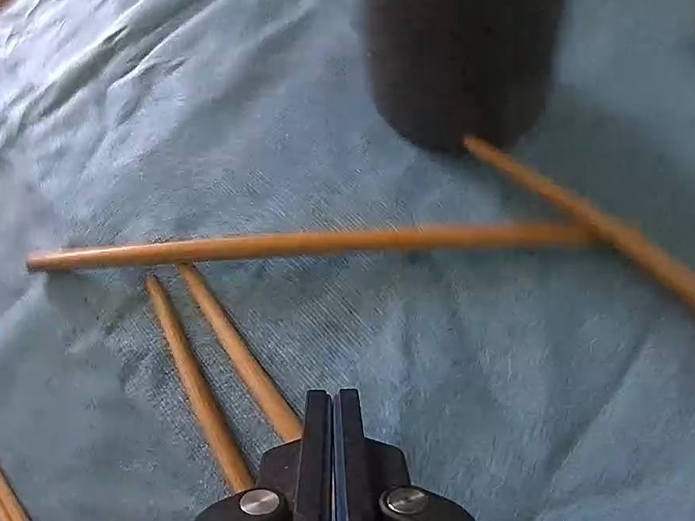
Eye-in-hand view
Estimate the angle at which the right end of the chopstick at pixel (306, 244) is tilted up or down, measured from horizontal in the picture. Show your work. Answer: Ends: right (588, 233); left (26, 264)
Result: 3° up.
